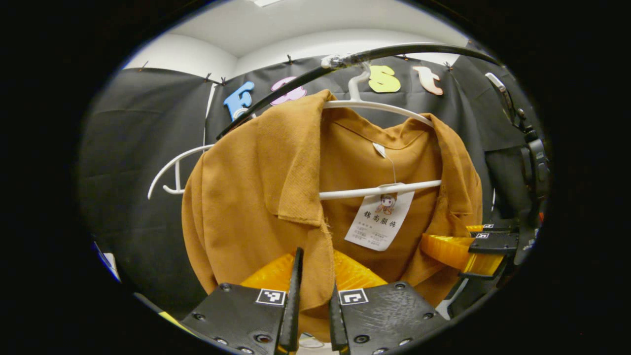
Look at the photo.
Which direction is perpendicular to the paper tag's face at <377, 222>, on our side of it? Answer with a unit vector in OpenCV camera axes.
(-0.27, -0.06, -0.96)

